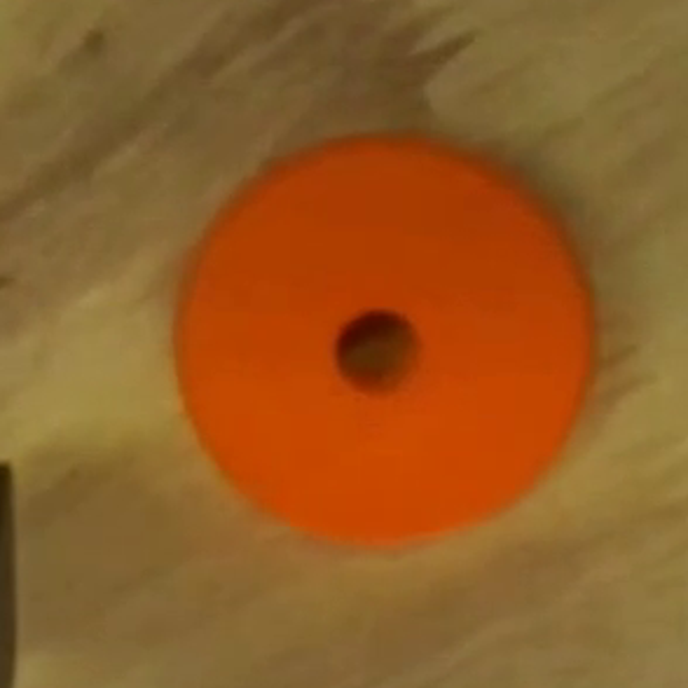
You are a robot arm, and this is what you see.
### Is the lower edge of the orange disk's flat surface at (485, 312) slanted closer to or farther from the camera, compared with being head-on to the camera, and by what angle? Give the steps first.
Normal (right, down, forward): [0.03, 0.23, -0.97]
Result: farther by 12 degrees

